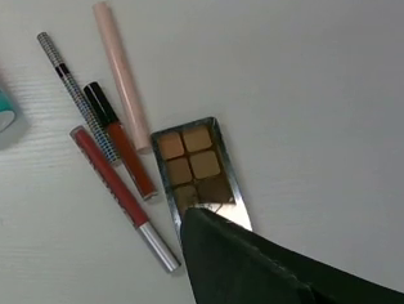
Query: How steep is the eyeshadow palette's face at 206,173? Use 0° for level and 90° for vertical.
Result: 1 degree
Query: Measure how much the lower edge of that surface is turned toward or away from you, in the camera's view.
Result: Toward me by 8 degrees
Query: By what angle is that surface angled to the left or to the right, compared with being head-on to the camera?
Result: To the right by 2 degrees
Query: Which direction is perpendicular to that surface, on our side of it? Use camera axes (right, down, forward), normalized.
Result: x=0.03, y=-0.17, z=-0.99
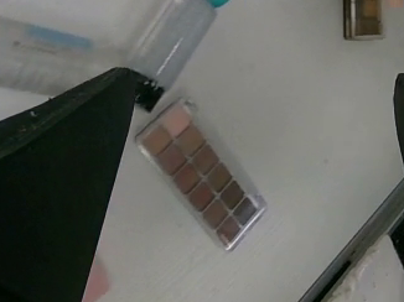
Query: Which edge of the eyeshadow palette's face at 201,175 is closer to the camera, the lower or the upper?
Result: The upper edge
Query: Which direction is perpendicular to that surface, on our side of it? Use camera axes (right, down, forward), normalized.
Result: x=0.49, y=0.19, z=-0.85
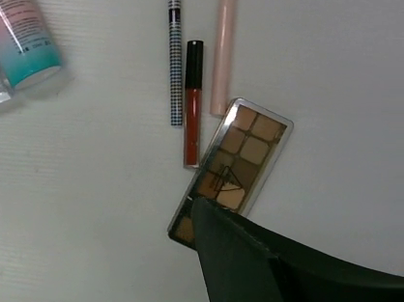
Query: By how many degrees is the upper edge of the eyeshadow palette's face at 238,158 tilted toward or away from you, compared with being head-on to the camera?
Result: Toward me by 6 degrees
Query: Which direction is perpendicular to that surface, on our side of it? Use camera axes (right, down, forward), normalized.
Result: x=0.19, y=0.08, z=-0.98
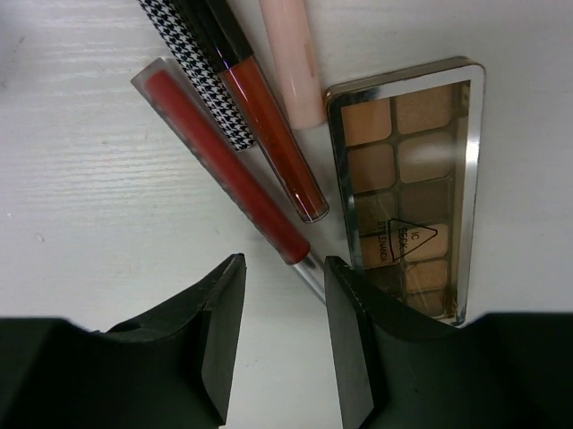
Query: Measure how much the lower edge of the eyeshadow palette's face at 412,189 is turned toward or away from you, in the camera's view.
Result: Away from me by 32 degrees
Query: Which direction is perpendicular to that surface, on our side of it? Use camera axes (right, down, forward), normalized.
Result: x=0.02, y=0.56, z=-0.83
